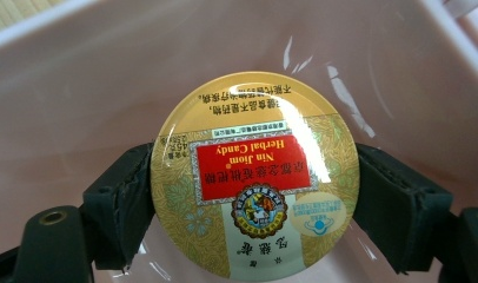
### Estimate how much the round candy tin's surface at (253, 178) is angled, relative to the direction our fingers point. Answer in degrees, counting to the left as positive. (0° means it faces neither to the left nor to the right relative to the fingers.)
-1

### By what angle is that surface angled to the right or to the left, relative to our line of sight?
7° to the right

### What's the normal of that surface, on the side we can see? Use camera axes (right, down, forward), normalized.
(0.06, -0.01, -1.00)

